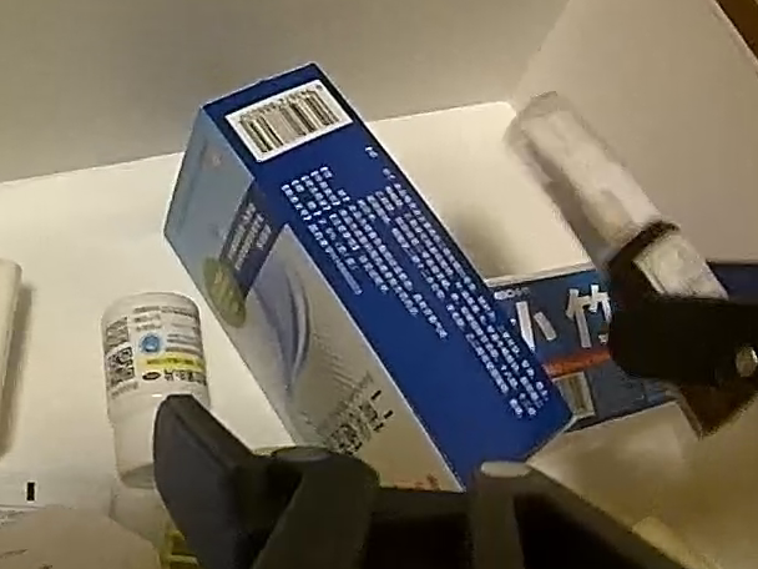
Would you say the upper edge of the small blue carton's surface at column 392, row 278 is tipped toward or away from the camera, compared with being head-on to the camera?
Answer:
away from the camera
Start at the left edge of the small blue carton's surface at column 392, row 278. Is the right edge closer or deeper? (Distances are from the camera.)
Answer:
deeper
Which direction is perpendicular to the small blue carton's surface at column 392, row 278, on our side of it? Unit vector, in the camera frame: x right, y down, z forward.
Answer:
[0.37, -0.48, -0.80]
